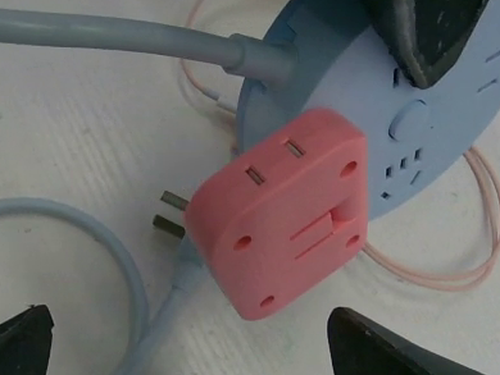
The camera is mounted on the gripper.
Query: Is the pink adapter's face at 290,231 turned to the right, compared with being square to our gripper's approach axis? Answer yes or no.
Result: yes
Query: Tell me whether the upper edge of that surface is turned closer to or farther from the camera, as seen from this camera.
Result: closer
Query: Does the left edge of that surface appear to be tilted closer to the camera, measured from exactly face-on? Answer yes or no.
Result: yes
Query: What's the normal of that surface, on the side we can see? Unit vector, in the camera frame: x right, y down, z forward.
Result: x=0.53, y=0.56, z=-0.64
